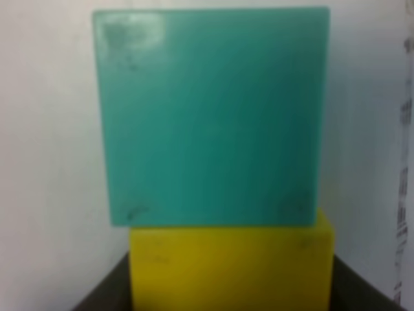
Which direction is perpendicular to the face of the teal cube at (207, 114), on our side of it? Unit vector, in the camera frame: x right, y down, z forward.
x=0.01, y=0.28, z=-0.96
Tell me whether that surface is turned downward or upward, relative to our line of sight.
downward
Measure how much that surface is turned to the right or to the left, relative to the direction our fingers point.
0 degrees
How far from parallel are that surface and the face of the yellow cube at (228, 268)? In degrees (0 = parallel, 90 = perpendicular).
2 degrees
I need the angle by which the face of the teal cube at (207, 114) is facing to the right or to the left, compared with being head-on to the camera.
0 degrees
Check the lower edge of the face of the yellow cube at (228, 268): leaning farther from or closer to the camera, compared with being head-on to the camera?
farther from the camera
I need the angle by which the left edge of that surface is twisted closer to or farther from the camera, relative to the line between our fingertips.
1 degree farther from the camera
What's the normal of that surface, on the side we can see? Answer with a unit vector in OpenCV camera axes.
x=-0.01, y=0.26, z=-0.97
